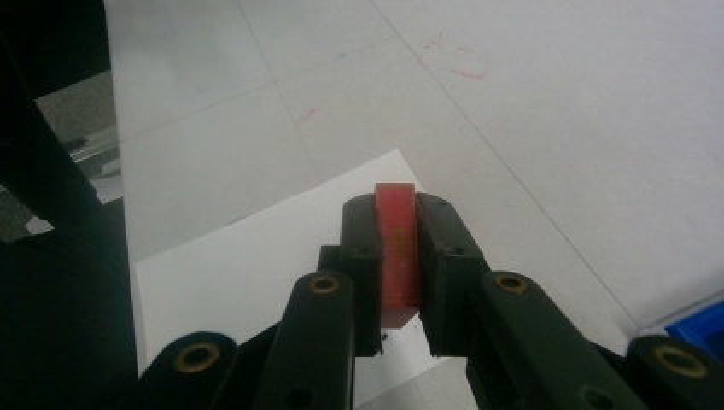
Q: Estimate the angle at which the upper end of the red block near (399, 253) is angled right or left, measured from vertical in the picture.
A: Left by 3 degrees
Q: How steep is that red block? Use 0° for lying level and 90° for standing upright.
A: 2 degrees
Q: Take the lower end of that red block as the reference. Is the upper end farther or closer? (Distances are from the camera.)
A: Farther
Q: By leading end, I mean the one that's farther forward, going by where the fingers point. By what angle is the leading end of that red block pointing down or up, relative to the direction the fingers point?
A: Up by 40 degrees
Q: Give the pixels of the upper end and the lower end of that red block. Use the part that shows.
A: (395, 182) and (403, 327)
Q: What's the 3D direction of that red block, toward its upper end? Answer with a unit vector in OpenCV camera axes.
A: x=0.00, y=-0.85, z=0.53
